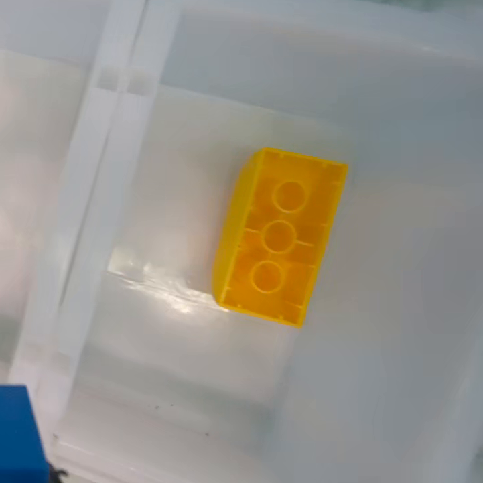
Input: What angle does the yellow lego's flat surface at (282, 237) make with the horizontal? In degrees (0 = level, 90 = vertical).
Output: 1 degree
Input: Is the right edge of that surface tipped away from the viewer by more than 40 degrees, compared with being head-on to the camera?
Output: no
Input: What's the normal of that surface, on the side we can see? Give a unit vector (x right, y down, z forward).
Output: x=0.33, y=0.04, z=-0.94
